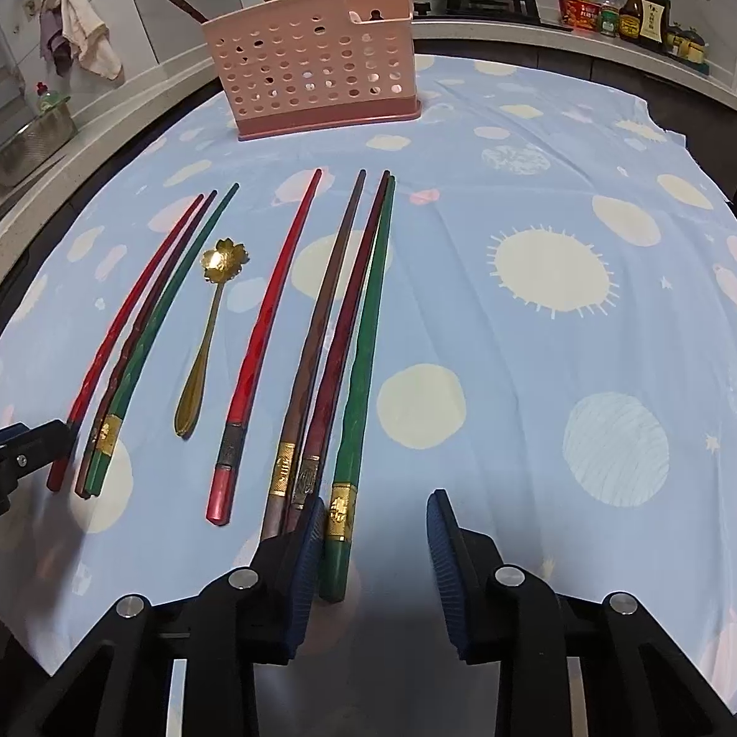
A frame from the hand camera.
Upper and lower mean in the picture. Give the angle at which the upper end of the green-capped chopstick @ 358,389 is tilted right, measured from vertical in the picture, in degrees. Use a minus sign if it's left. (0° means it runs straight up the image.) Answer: 9
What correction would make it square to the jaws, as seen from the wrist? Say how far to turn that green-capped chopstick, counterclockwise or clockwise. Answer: Turn it counterclockwise by 8°
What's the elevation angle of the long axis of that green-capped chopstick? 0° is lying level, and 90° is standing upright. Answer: 1°
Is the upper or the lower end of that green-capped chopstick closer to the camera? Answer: Lower
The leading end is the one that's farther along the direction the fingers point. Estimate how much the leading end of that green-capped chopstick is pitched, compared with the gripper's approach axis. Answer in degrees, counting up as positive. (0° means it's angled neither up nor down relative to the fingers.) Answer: 48
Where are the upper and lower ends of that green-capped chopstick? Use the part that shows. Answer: 392,177 and 329,602
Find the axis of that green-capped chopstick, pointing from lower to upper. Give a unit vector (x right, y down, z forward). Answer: [0.12, -0.83, 0.54]
